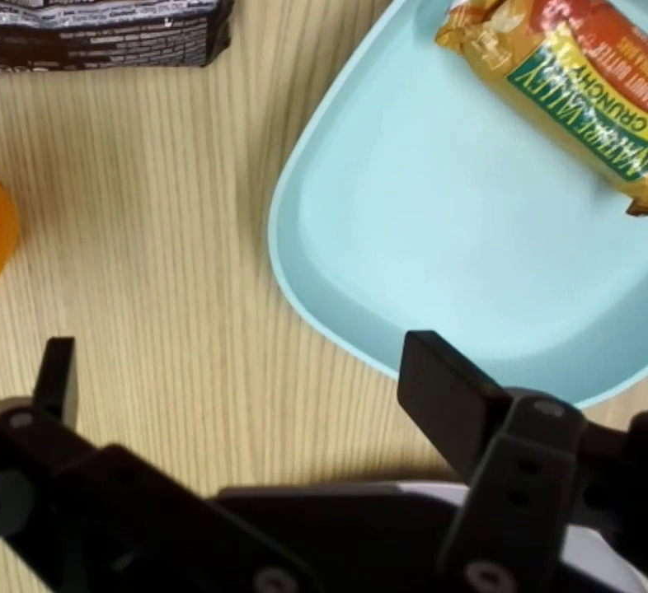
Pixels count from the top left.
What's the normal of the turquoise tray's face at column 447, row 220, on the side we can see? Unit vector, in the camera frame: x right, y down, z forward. [0.16, 0.37, -0.91]
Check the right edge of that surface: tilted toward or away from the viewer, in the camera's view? Away from the viewer
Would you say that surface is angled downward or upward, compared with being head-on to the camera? Downward
